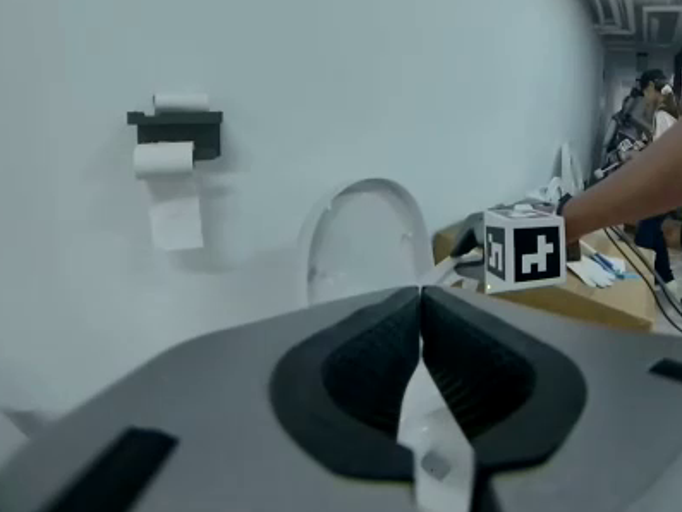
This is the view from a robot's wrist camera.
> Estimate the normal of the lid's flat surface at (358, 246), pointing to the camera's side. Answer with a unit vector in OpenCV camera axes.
[0.53, 0.27, -0.80]
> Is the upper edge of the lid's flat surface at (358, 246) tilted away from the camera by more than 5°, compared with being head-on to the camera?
no
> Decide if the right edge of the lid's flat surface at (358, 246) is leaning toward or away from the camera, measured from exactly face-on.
away
